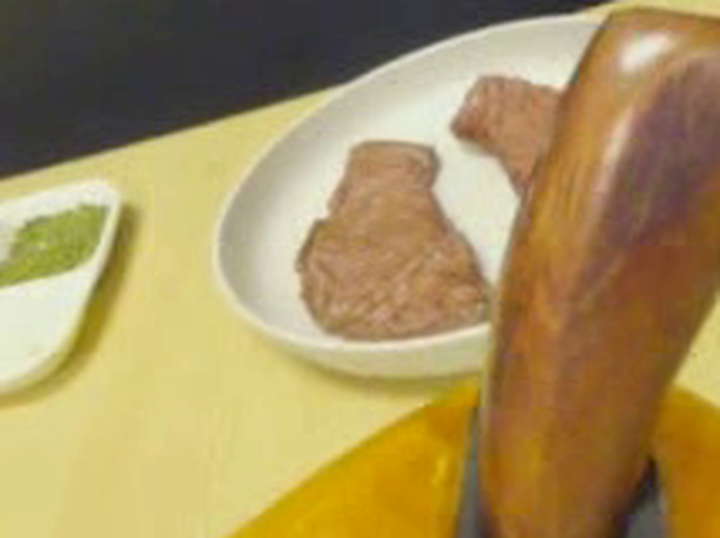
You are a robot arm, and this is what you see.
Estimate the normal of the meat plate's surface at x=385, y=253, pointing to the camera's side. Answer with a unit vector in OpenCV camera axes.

x=-0.37, y=-0.73, z=-0.58

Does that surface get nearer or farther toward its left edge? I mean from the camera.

Farther.

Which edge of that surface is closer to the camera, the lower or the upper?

Lower.

